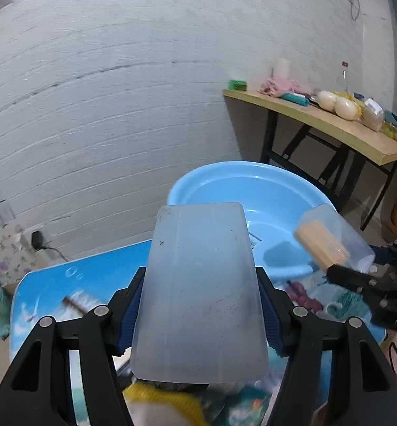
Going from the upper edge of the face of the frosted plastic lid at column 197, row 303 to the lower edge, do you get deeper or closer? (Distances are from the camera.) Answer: Closer.
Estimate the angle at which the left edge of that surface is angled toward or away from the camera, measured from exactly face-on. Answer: 3° away from the camera.
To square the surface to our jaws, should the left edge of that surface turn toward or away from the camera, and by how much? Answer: Turn it 3° toward the camera.
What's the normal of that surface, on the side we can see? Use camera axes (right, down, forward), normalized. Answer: [-0.05, -0.72, -0.69]
